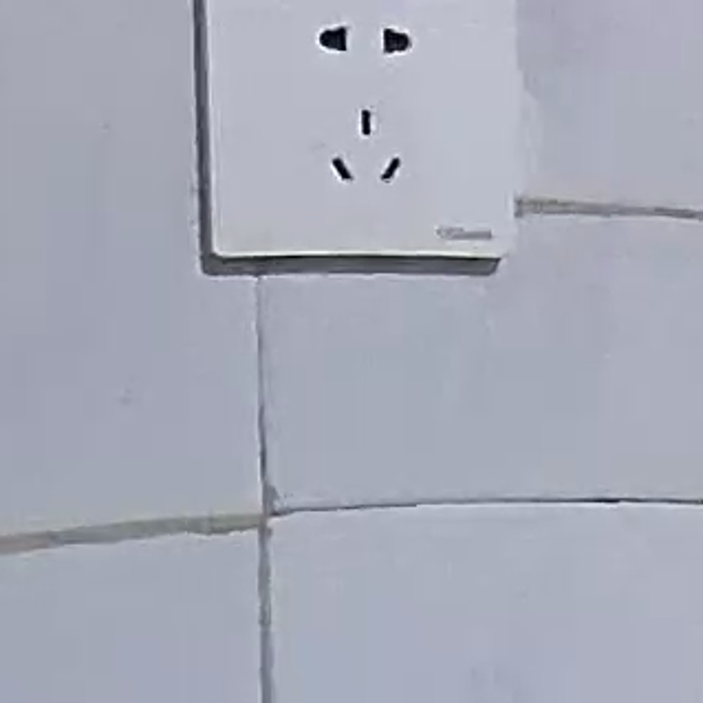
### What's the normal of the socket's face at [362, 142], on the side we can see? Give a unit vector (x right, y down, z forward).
x=0.28, y=0.11, z=-0.96

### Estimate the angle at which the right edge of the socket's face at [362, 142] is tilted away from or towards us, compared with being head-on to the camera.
16 deg away.

